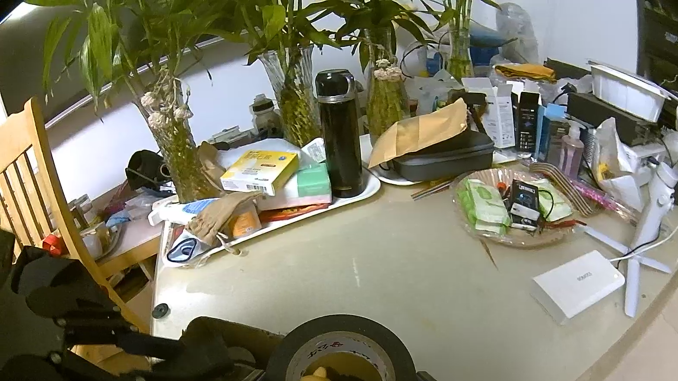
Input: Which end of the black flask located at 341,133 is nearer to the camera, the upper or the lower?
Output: Upper
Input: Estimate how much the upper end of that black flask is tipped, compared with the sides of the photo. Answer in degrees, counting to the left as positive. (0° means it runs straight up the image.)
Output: 7
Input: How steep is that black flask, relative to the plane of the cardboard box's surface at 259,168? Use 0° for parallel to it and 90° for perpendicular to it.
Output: 81 degrees
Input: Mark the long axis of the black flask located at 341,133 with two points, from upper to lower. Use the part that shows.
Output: 333,69 and 348,197
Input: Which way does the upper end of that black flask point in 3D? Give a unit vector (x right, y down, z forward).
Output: x=-0.11, y=-0.88, z=-0.47
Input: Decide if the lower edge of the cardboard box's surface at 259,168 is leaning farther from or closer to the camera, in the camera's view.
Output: Closer
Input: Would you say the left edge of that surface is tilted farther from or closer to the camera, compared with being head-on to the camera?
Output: Farther
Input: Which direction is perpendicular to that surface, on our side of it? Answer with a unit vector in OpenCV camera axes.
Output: x=-0.07, y=-0.79, z=-0.60
